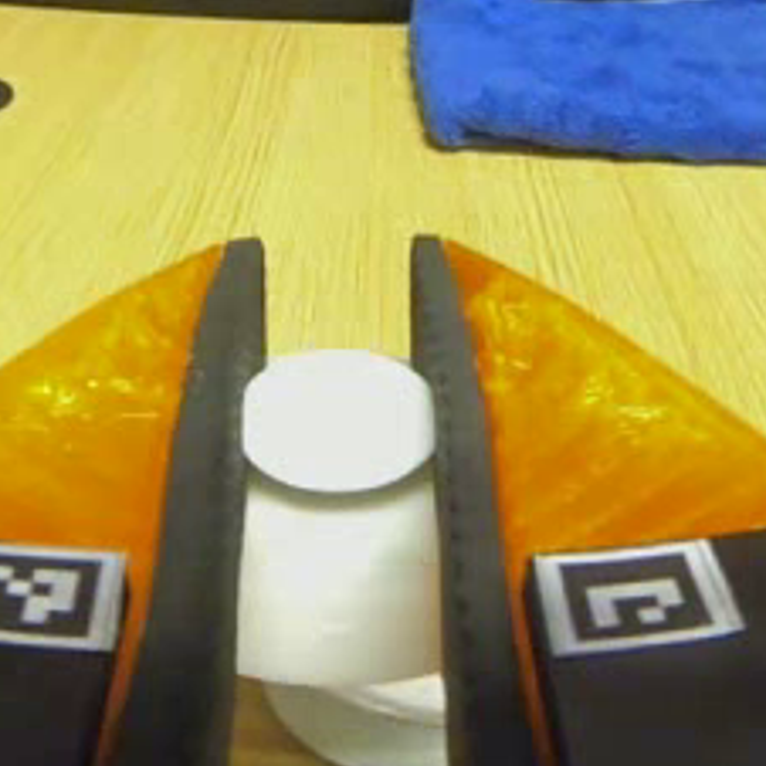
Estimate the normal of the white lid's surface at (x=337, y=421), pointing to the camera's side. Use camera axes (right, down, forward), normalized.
(0.01, -0.67, -0.74)
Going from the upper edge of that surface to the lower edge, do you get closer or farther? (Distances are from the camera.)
closer
